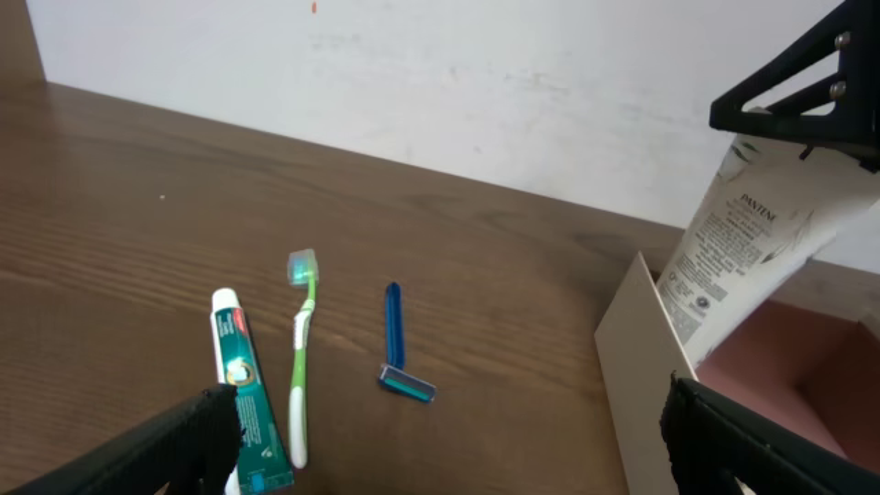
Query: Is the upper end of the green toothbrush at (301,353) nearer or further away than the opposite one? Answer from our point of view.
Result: Further away
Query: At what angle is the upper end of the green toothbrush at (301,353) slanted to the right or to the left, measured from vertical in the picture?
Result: 4° right
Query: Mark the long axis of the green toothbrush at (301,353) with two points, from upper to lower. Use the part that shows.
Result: (308,249) and (293,468)
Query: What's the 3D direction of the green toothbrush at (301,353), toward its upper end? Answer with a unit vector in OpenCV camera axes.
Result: (-0.19, -0.57, 0.80)
